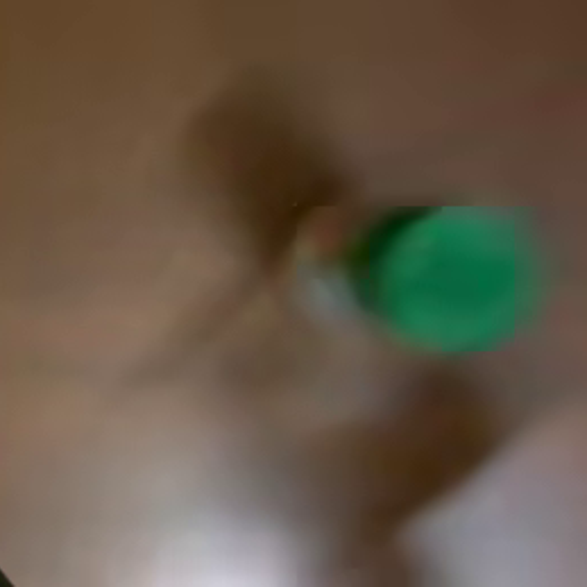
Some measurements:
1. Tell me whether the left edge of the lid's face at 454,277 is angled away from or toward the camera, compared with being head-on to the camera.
Toward.
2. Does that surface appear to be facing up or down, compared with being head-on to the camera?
Down.
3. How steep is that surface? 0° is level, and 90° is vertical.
2°.
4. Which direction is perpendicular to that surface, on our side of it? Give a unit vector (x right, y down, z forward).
[0.51, 0.17, -0.84]
